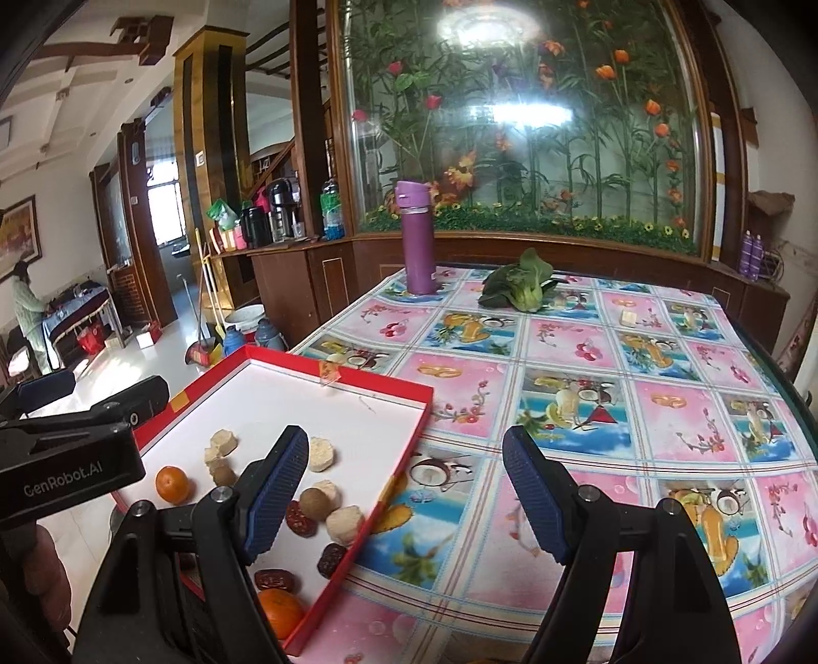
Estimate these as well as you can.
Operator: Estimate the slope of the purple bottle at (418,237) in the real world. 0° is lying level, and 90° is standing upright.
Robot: 89°
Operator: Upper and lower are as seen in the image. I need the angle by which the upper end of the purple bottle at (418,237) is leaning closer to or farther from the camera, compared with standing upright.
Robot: 0°
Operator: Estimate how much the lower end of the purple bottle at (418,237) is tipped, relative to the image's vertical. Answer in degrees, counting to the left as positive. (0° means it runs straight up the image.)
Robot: -5
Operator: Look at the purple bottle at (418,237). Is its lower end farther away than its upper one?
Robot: Yes
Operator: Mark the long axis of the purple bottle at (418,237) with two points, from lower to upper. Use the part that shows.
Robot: (422,294) and (412,180)
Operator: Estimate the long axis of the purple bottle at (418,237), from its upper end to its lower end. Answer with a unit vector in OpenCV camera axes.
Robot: x=0.09, y=0.89, z=0.44
